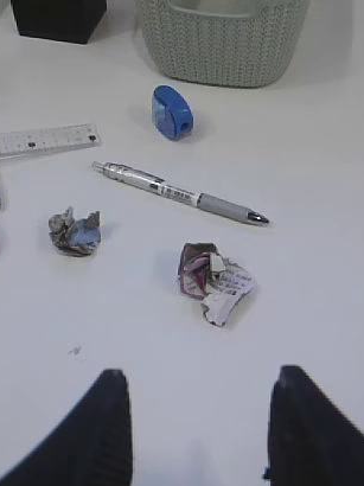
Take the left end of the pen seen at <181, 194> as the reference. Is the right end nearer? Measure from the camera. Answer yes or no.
Yes
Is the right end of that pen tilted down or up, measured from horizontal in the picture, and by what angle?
Down by 19°
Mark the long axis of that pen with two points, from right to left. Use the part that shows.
<268, 223> and <93, 164>
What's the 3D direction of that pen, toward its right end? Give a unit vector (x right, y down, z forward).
(0.90, 0.32, -0.30)
